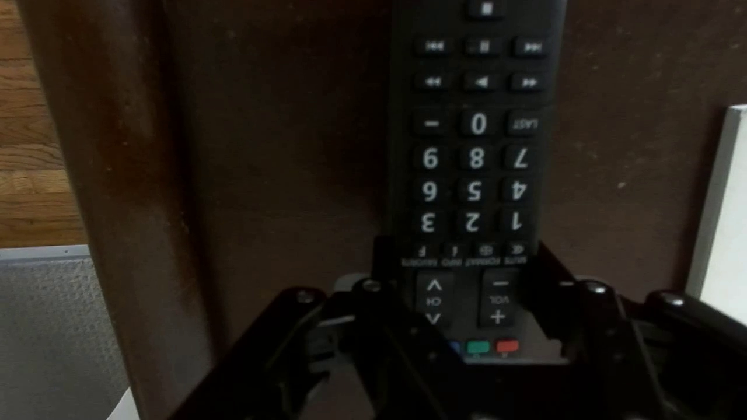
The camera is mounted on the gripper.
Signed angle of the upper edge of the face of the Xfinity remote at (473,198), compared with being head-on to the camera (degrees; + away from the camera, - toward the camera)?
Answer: -12
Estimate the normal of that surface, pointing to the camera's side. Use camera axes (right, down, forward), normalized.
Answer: (0.02, 0.23, -0.97)
